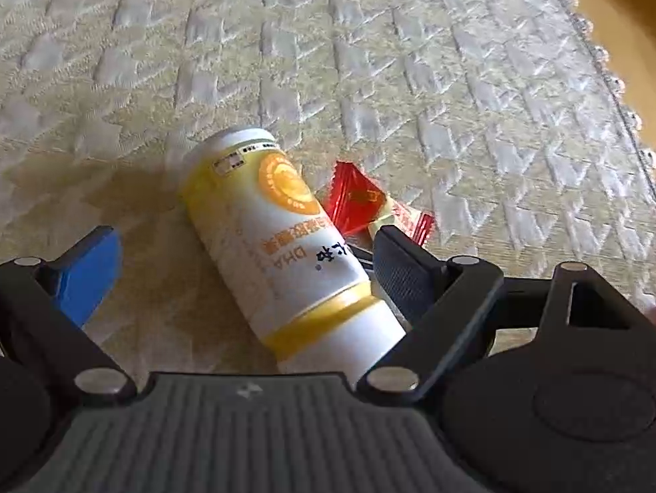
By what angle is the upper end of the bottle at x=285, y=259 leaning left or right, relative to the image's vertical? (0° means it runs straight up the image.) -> 32° left
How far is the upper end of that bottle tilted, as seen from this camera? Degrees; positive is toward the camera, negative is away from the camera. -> -16
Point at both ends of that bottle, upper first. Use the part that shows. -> x=209, y=137 and x=362, y=378
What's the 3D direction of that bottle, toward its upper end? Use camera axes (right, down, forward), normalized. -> (-0.55, -0.81, 0.22)
